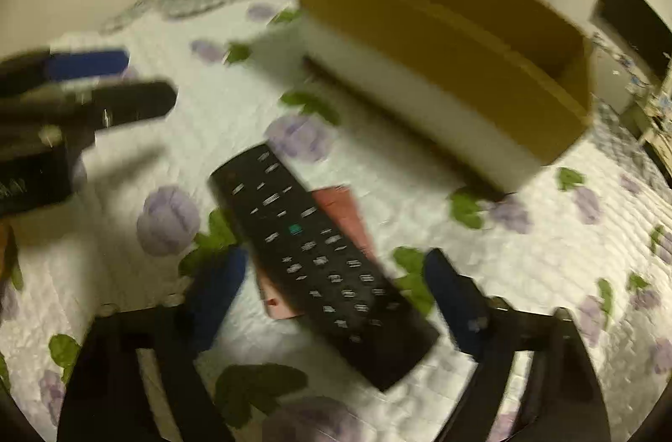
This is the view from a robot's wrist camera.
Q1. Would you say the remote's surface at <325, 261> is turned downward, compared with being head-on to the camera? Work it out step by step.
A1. Normal (right, down, forward): (0.08, -0.42, -0.90)
Result: No

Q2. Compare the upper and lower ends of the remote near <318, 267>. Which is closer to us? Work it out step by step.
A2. Ends: upper <234, 156>; lower <413, 367>
Axis, lower to upper (right, down, forward): (-0.64, -0.71, 0.28)
Result: Lower

